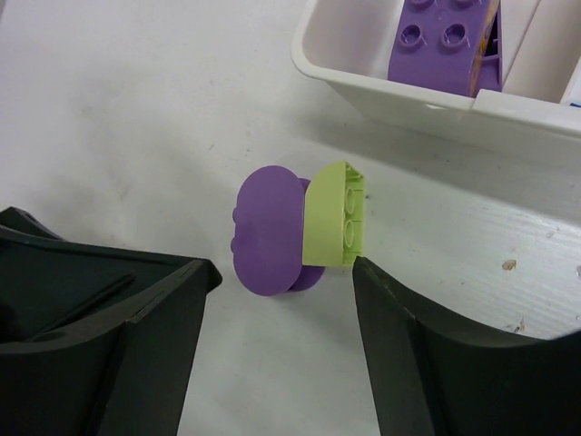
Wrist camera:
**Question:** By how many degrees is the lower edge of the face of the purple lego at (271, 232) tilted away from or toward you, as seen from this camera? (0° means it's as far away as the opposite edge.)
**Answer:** Toward by 4 degrees

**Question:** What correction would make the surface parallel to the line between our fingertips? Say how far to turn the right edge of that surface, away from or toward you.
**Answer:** Turn it away from me by 26 degrees

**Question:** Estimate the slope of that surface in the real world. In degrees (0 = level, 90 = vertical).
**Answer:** 1 degree

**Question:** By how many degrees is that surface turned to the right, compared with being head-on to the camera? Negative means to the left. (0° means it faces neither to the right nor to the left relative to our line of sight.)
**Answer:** -30

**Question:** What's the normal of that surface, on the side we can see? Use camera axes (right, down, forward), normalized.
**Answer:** (-0.46, -0.09, -0.89)

